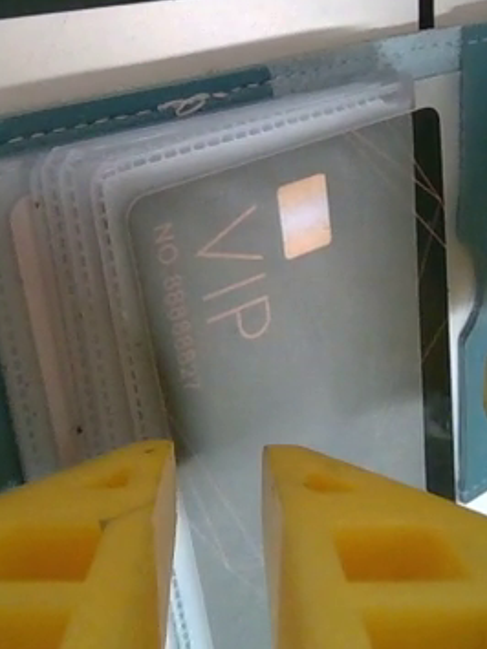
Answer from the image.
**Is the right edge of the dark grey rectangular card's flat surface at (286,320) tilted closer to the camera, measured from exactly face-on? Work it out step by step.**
Normal (right, down, forward): x=0.56, y=0.30, z=-0.77
Result: no

